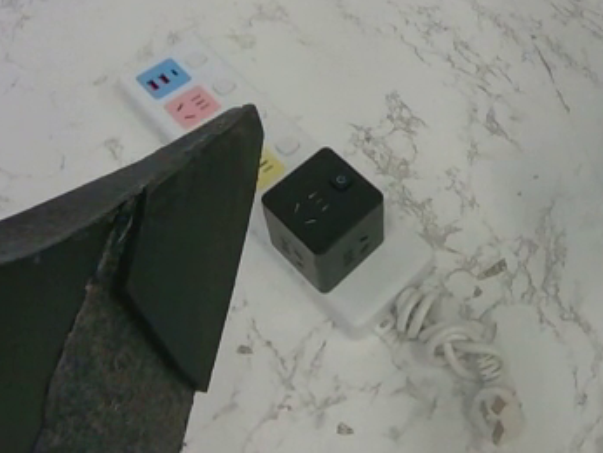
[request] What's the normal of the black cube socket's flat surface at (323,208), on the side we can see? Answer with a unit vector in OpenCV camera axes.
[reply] (-0.07, -0.46, -0.89)
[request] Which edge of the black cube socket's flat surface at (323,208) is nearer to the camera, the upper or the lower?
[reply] lower
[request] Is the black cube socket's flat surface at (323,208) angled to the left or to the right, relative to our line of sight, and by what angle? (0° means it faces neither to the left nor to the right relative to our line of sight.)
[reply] left by 3°
